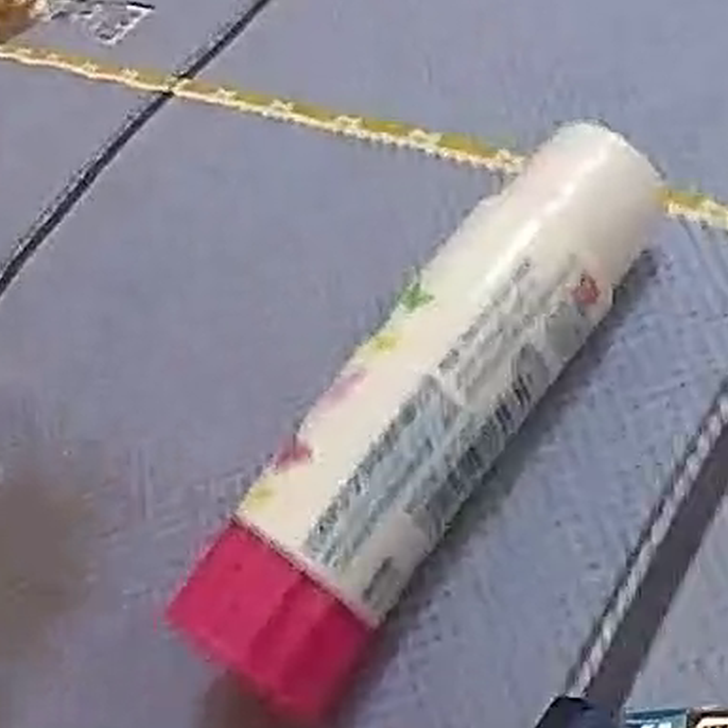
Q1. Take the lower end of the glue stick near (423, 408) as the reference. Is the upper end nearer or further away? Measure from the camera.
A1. Further away

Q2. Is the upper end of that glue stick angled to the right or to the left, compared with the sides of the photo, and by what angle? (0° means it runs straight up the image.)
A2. Right by 38 deg

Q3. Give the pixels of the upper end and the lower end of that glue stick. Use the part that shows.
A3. (639, 152) and (229, 679)

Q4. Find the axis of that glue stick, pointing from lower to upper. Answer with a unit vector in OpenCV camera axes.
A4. x=0.63, y=-0.73, z=0.26

